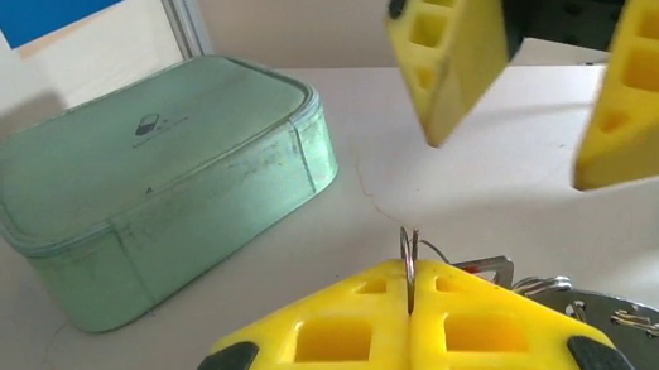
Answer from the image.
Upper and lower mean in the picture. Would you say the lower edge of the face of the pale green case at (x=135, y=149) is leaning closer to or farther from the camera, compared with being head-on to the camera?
Closer to the camera
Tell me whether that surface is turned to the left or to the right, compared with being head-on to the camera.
To the left
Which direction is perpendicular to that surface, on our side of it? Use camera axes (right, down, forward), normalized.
(-0.20, -0.78, -0.59)
